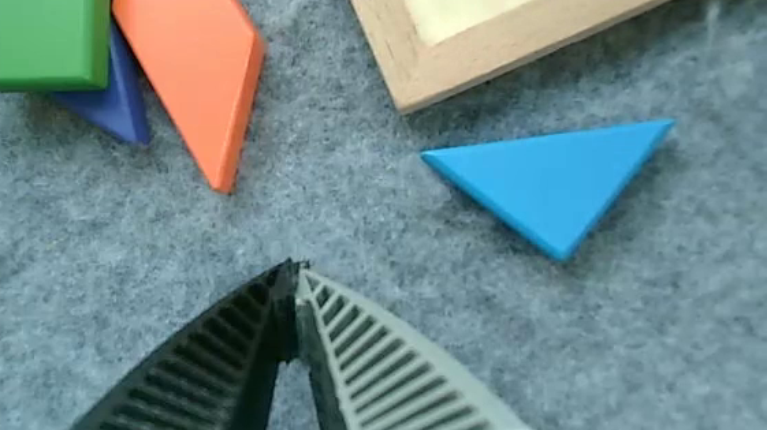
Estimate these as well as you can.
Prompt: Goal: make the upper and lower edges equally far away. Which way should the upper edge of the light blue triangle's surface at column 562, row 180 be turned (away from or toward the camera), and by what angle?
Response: turn it 5 degrees toward the camera

